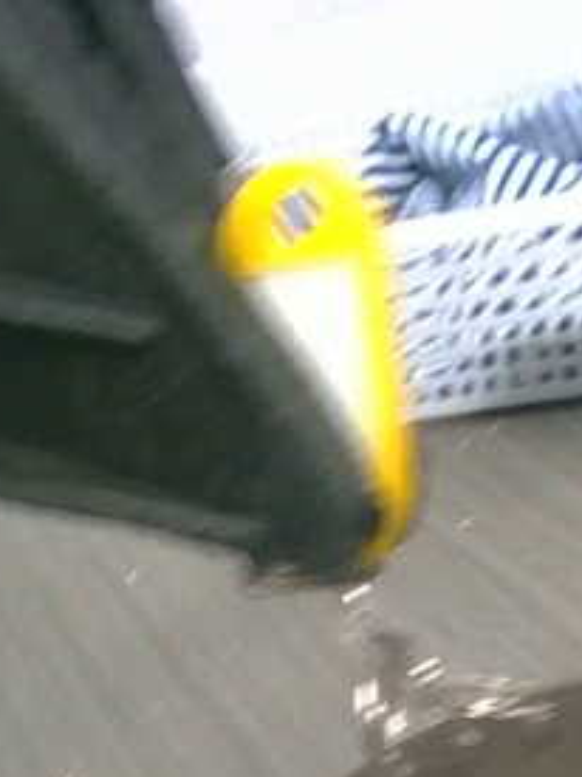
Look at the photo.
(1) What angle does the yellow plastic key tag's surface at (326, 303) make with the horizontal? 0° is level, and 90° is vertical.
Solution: 63°
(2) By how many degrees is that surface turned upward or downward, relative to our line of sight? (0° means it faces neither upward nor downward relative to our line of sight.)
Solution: downward by 3°
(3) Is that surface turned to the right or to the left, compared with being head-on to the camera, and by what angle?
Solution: to the left by 28°
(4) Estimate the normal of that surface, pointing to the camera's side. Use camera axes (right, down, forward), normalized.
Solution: [-0.49, 0.10, -0.87]
